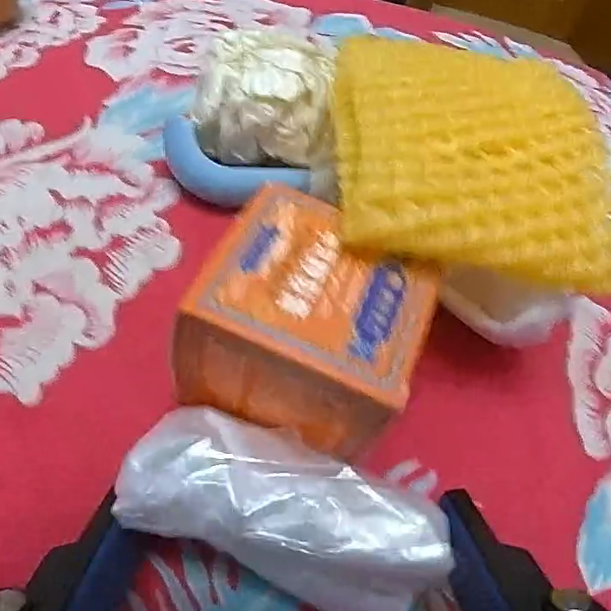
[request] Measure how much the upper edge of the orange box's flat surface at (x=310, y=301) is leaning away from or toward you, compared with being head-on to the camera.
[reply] Away by 36 deg.
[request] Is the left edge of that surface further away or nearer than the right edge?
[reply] Nearer.
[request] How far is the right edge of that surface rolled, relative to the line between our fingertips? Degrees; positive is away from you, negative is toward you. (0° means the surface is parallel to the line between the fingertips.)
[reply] 9
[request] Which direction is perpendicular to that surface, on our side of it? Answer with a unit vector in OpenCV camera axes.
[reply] x=0.18, y=-0.57, z=-0.80
